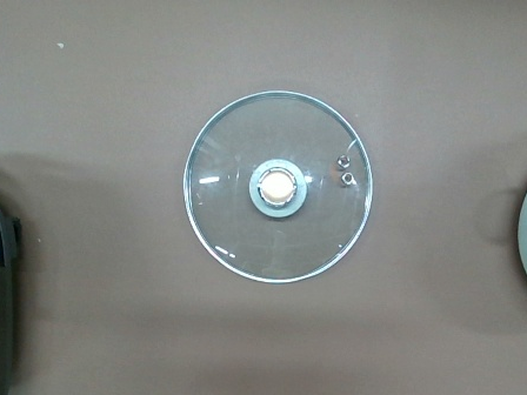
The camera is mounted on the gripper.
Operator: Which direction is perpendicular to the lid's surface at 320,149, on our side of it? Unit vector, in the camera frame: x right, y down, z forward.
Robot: (-0.05, -0.04, -1.00)
